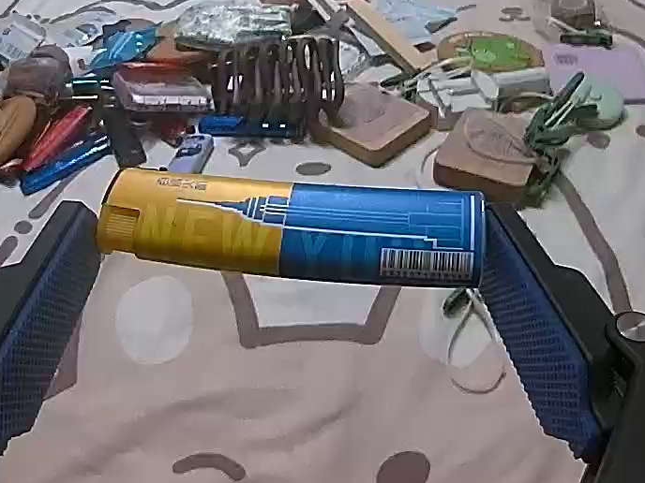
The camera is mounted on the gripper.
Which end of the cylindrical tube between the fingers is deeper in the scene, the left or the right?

Left.

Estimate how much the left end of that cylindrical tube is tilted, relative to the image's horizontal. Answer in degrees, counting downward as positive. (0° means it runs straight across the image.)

-6

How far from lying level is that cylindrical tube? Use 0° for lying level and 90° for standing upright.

1°.

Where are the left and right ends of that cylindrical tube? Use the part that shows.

(100, 204) and (483, 245)

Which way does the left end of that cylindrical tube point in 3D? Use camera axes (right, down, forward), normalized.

(-0.98, -0.10, 0.14)

